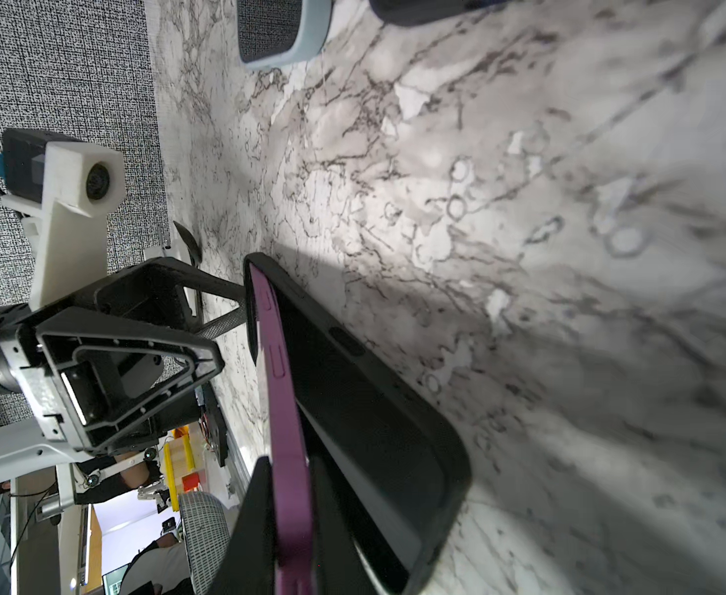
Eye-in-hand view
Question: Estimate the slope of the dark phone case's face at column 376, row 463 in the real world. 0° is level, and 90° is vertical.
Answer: 3°

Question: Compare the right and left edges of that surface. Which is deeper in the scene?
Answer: Left

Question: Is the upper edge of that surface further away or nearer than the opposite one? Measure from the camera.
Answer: Nearer

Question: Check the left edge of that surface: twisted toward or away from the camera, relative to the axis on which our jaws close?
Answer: Away

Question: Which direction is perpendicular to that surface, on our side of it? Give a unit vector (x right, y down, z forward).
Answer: (-0.76, 0.21, -0.62)

